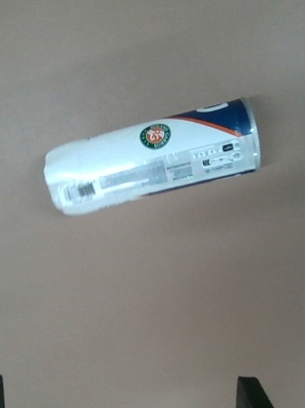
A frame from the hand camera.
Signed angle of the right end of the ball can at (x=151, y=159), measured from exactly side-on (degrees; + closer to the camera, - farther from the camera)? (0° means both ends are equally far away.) 4
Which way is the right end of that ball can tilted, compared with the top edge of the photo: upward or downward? up
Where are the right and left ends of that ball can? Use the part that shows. (x=258, y=128) and (x=48, y=190)
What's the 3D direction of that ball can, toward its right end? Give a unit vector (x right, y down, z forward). [0.96, -0.26, -0.10]
